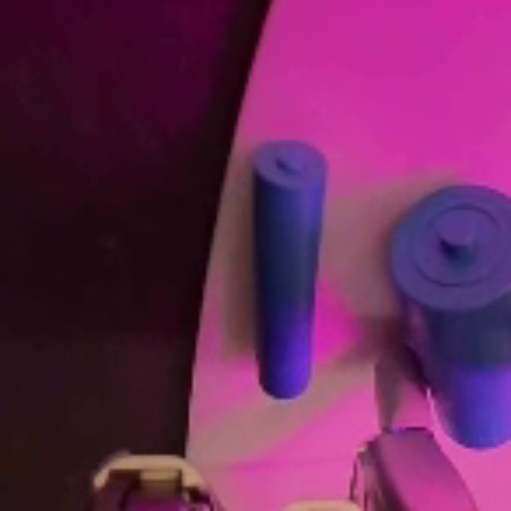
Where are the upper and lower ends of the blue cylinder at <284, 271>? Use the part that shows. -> <290, 142> and <285, 397>
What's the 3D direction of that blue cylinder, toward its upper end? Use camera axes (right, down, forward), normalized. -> (-0.03, -0.83, -0.56)
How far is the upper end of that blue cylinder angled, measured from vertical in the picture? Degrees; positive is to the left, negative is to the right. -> -1
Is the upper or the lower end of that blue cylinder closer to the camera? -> Upper.
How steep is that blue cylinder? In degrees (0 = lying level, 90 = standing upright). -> 2 deg.
